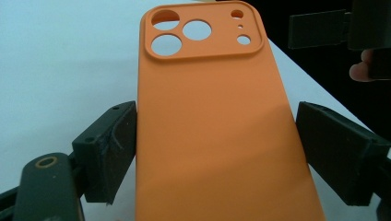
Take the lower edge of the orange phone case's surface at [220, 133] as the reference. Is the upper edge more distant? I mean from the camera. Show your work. Normal (right, down, forward): x=0.01, y=-0.37, z=-0.93
Result: Yes
